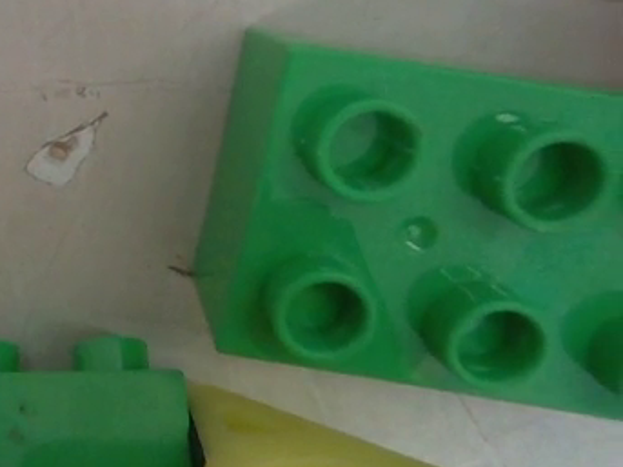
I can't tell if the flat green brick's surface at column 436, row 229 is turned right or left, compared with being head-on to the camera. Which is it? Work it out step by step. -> Normal (right, down, forward): [0.24, 0.33, -0.91]
Result: right
